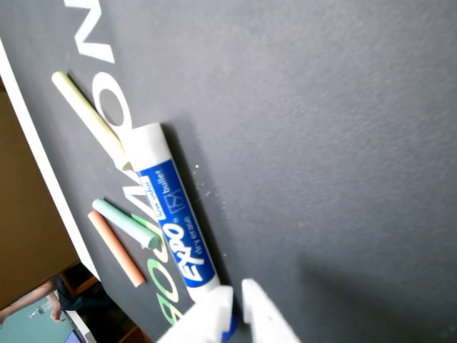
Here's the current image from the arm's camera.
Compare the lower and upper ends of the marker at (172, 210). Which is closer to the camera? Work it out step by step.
Ends: upper (140, 126); lower (204, 298)
Axis, lower to upper (right, down, forward): (-0.29, -0.94, -0.20)
Result: The upper end

